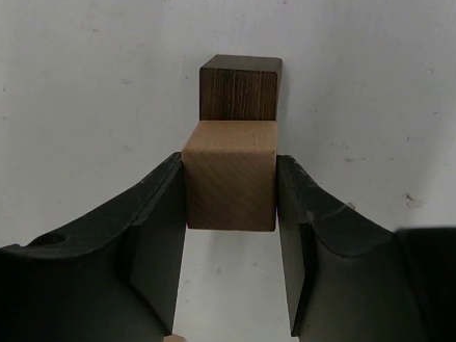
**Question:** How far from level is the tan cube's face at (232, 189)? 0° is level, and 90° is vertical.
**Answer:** 3 degrees

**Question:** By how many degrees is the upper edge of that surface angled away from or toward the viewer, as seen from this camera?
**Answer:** 26 degrees toward

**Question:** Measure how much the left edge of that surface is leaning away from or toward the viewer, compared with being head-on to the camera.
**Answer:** 11 degrees away

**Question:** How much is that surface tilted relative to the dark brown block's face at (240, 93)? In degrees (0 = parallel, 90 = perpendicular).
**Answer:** 2 degrees

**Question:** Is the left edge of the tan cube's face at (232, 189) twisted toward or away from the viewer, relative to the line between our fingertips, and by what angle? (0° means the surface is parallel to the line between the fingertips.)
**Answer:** 8 degrees away

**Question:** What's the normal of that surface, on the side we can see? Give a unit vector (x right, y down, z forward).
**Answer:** (-0.18, 0.39, -0.90)

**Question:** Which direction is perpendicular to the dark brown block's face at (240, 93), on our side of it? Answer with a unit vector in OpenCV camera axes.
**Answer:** (-0.18, 0.42, -0.89)

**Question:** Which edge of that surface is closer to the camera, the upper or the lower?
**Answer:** upper

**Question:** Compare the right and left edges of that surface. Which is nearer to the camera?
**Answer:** right

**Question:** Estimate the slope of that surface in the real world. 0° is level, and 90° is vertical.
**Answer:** 1 degree

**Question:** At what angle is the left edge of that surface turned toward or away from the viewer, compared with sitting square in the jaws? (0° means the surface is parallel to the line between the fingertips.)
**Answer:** 8 degrees away

